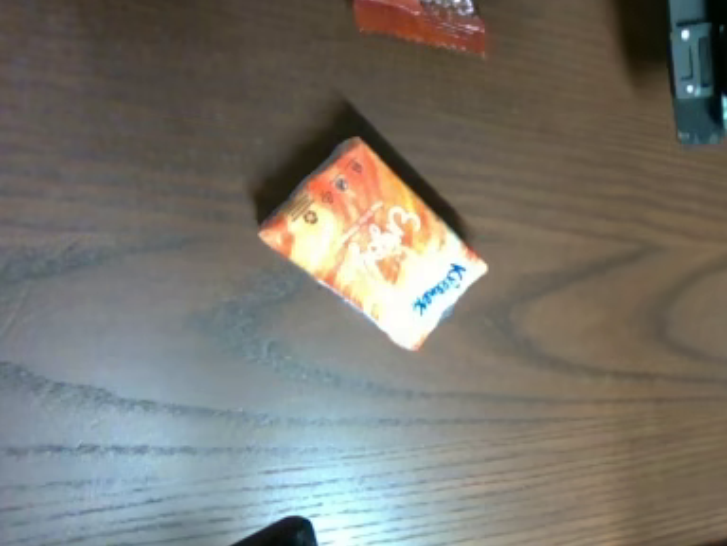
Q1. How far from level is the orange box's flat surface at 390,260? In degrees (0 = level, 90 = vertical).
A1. 5 degrees

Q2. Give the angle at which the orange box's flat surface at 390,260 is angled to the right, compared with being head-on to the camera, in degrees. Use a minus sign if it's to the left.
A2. 12

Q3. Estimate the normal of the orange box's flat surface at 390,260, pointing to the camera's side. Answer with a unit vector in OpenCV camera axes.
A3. x=0.17, y=0.20, z=-0.96

